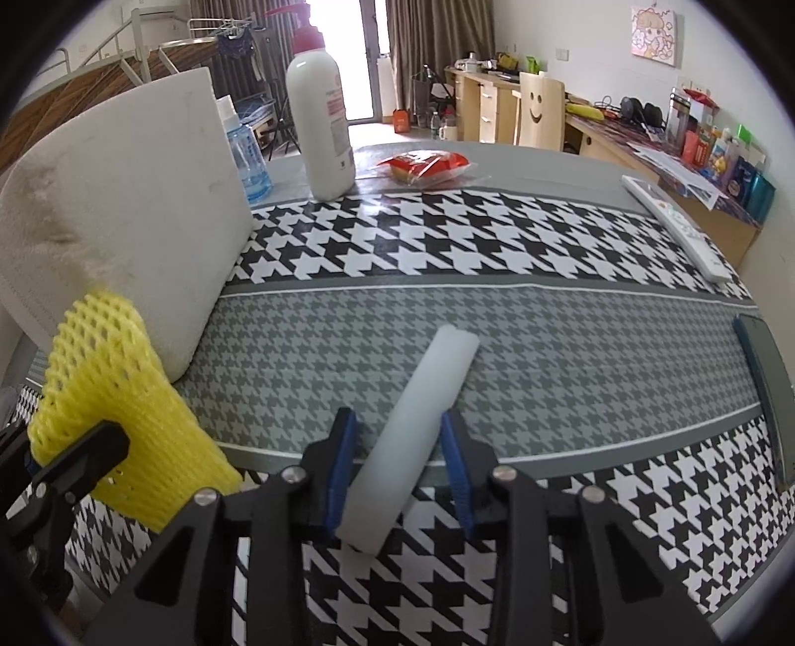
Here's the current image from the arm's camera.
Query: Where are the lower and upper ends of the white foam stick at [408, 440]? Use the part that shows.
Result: [352, 547] and [460, 327]
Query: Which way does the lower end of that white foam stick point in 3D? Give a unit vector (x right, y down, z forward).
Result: x=-0.43, y=0.73, z=-0.53
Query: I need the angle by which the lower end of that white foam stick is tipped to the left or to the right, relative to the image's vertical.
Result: to the left by 26 deg
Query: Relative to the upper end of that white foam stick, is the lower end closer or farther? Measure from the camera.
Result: closer
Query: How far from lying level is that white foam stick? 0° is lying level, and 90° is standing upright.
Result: 1 deg
